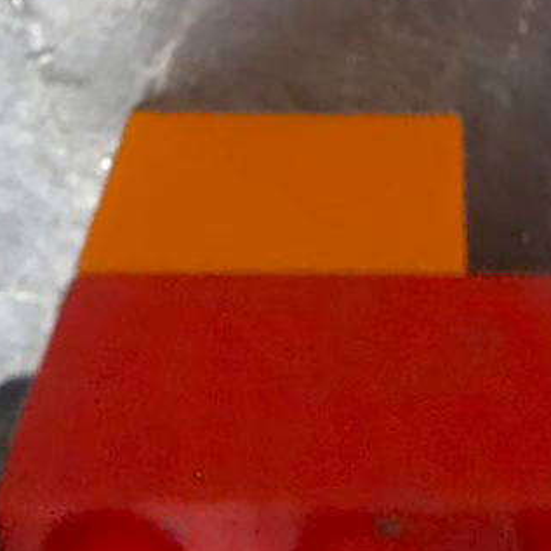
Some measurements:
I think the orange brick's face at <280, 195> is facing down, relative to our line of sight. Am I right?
no

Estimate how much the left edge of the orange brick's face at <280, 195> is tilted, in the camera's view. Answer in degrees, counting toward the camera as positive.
-4

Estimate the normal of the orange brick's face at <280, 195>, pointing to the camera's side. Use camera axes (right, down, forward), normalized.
[-0.05, -0.60, -0.80]

